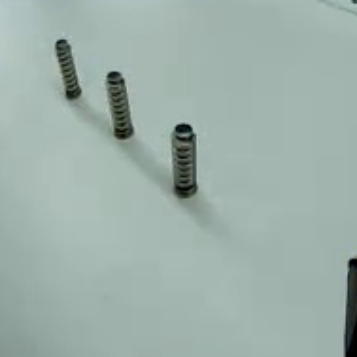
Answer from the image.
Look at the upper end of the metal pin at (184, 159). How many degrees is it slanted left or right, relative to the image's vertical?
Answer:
2° left
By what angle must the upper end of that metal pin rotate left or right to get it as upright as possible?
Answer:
0°
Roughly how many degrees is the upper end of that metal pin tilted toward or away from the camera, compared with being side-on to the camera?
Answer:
46° toward
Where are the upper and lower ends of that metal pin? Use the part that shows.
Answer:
(183, 123) and (185, 195)
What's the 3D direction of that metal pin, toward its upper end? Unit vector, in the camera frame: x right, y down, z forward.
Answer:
[-0.04, -0.67, -0.74]
